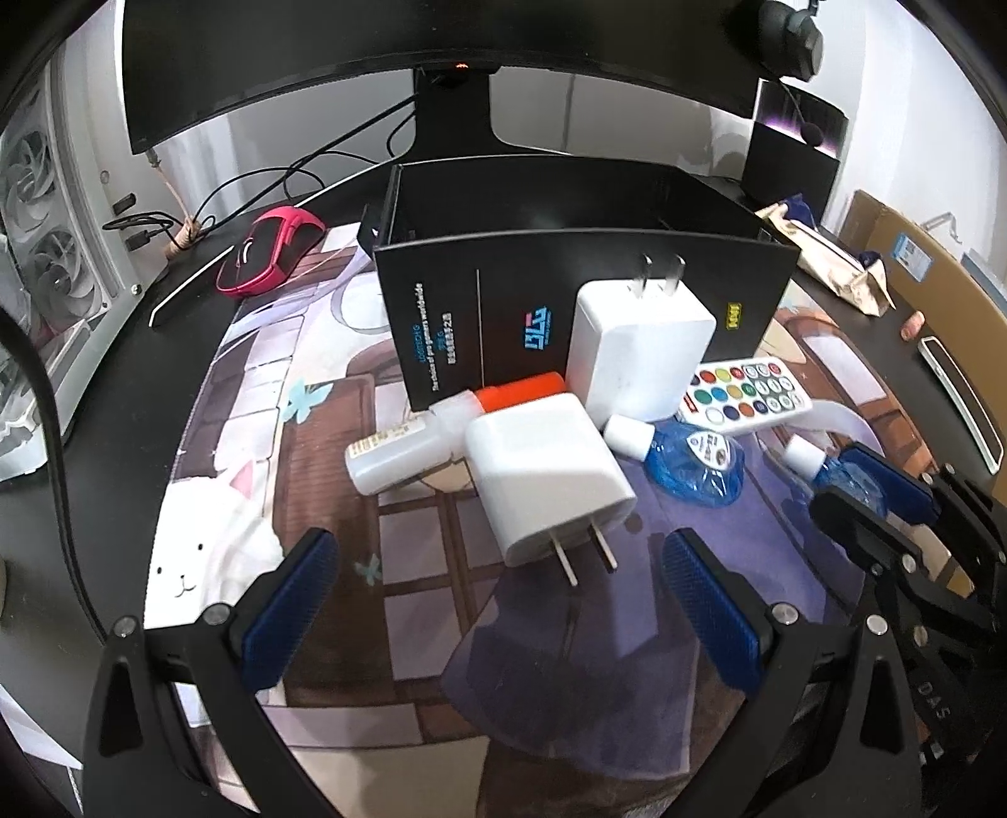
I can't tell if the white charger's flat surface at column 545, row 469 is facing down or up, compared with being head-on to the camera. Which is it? Up
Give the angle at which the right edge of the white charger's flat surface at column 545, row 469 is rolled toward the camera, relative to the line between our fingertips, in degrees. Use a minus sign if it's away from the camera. 1
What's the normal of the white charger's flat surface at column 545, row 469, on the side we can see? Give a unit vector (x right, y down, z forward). x=0.00, y=-0.64, z=-0.77
